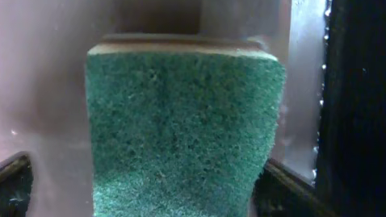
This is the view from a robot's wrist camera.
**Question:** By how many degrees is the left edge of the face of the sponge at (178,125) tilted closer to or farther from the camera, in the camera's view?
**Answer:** 5° closer to the camera

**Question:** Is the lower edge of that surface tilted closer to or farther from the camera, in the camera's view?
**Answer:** farther from the camera

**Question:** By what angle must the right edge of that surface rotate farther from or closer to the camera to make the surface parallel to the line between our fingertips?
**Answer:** turn it 3° farther from the camera

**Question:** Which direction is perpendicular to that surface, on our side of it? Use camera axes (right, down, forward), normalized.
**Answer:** [0.13, 0.40, -0.91]

